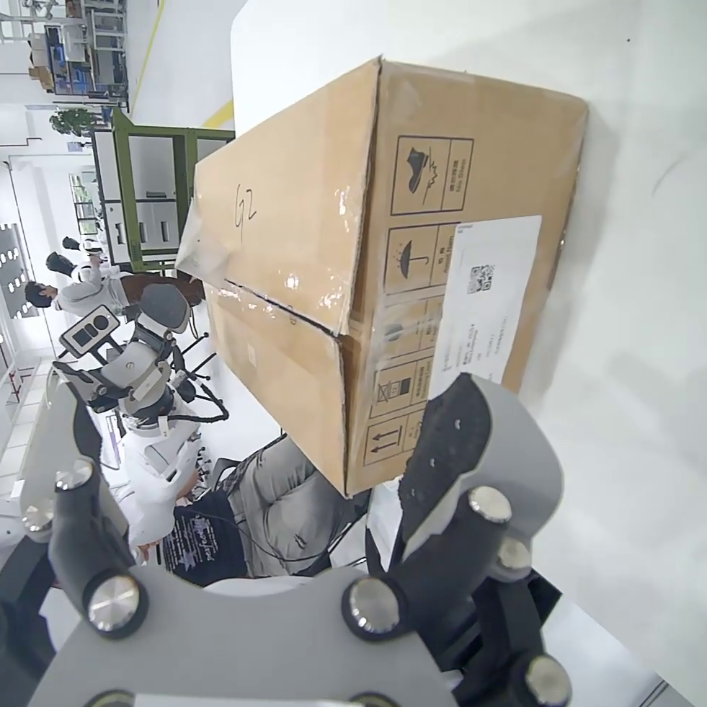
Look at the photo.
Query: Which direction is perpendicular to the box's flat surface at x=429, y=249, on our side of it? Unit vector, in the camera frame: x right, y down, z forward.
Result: (0.57, 0.36, -0.74)
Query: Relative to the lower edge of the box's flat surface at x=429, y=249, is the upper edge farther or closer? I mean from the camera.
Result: closer
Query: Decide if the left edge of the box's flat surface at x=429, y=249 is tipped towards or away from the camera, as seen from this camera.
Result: towards
